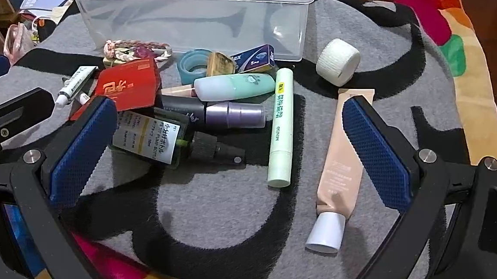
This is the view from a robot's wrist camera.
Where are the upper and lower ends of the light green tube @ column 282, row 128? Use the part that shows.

column 284, row 68 and column 278, row 188

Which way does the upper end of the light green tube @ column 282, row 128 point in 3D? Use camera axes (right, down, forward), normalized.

(0.11, -0.86, 0.50)

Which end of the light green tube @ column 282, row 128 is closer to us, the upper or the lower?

lower

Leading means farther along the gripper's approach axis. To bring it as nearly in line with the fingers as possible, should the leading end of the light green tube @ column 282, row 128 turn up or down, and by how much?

turn it down by 21 deg

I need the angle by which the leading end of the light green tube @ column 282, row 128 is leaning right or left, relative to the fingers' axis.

right by 10 deg

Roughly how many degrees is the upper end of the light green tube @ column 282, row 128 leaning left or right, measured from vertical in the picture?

right by 3 deg

